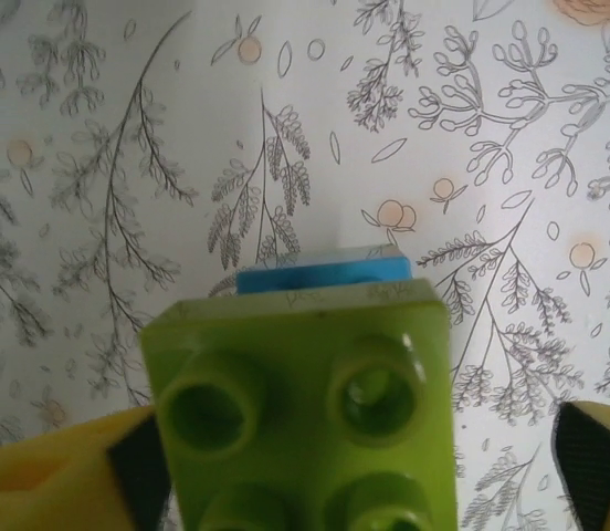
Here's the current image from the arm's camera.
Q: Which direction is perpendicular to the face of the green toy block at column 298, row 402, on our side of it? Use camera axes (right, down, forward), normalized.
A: (-0.12, 0.16, -0.98)
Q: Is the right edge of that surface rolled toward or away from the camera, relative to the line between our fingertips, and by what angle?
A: 0 degrees
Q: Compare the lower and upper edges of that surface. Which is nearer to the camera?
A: upper
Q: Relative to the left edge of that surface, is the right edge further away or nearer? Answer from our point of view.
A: nearer
